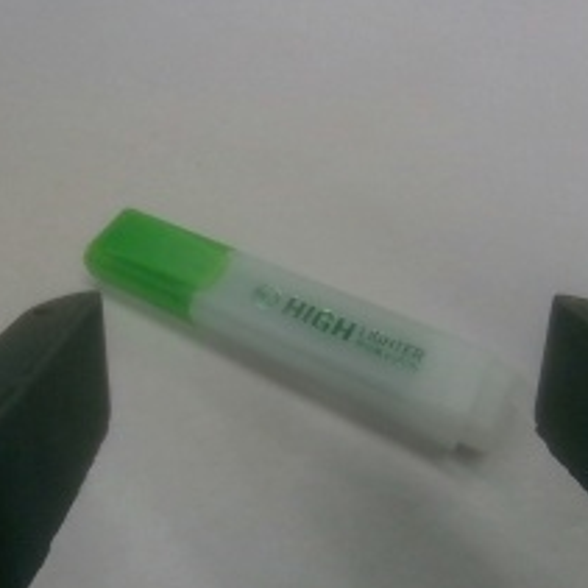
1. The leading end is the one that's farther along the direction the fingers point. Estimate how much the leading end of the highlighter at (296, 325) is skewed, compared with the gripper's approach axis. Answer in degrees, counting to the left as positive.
63
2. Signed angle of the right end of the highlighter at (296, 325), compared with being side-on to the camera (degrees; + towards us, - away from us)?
18
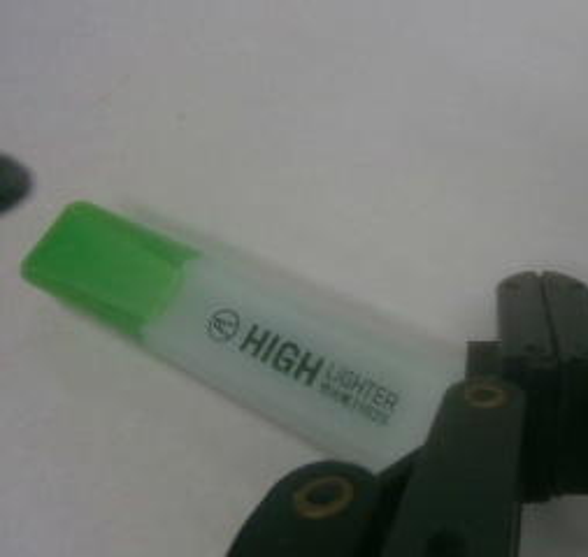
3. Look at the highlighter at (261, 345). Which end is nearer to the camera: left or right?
the right end
